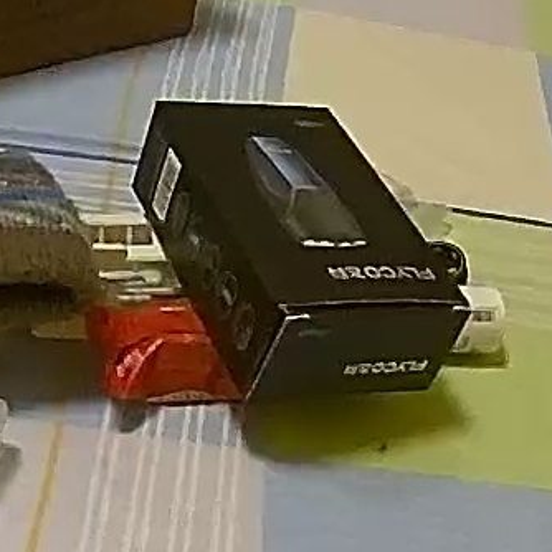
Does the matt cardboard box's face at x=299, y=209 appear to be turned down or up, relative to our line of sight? Up.
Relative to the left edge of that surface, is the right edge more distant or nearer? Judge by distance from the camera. More distant.
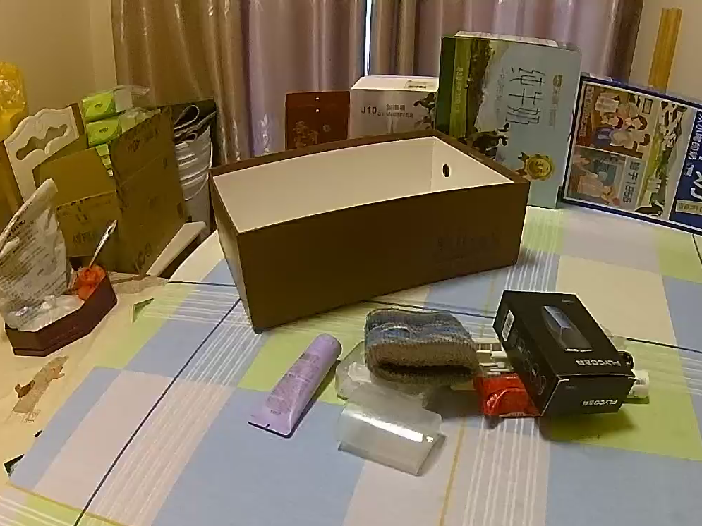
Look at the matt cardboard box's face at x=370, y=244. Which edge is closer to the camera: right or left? The left edge.
